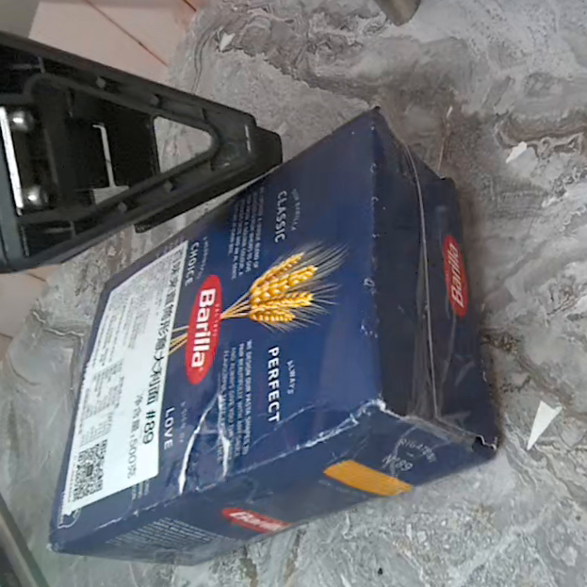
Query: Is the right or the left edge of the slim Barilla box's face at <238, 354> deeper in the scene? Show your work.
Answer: Normal (right, down, forward): x=-0.72, y=-0.39, z=-0.58
Result: Left
